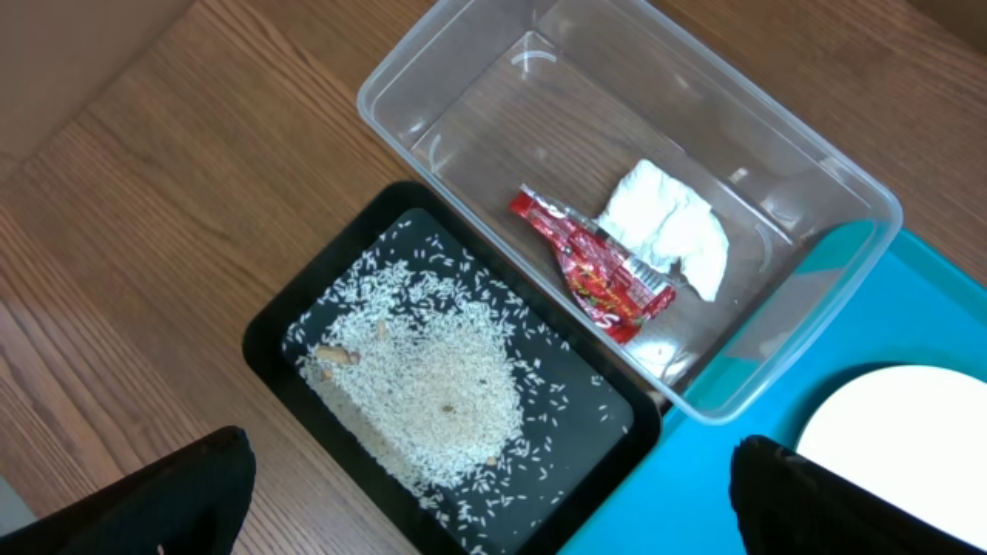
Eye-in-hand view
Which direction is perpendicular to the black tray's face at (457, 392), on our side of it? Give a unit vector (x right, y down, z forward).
(-0.06, -0.15, -0.99)
